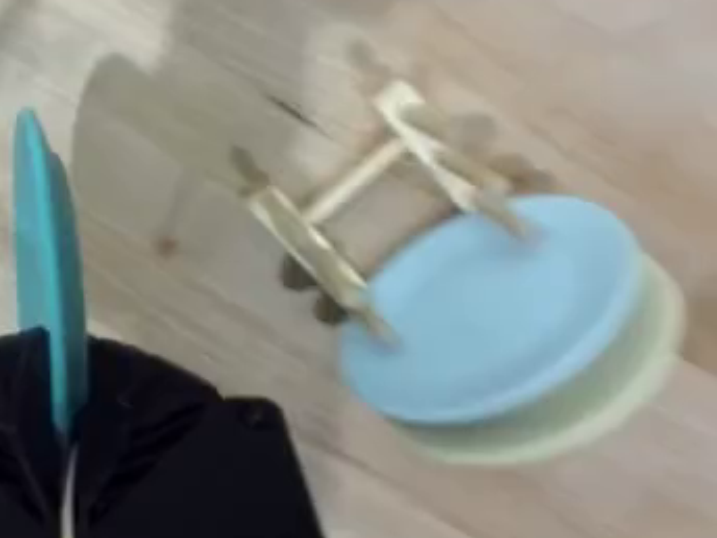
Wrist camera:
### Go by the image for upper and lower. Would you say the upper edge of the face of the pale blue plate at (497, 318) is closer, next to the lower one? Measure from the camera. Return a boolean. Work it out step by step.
Normal (right, down, forward): x=-0.54, y=-0.64, z=-0.54
Result: false

